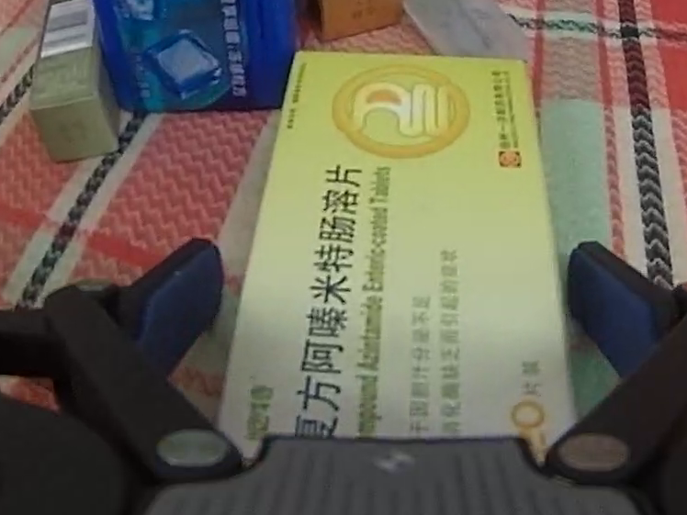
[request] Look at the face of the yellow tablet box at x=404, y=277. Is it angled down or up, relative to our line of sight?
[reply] Up
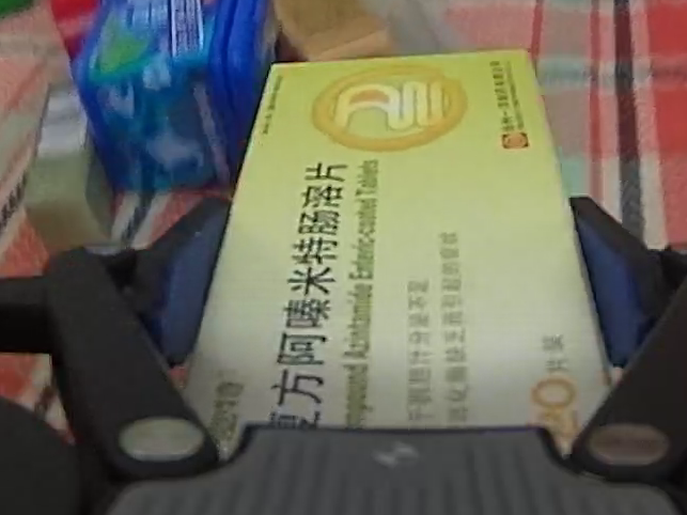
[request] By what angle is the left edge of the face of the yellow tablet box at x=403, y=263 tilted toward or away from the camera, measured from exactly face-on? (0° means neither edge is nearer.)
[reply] Away from the camera by 4°
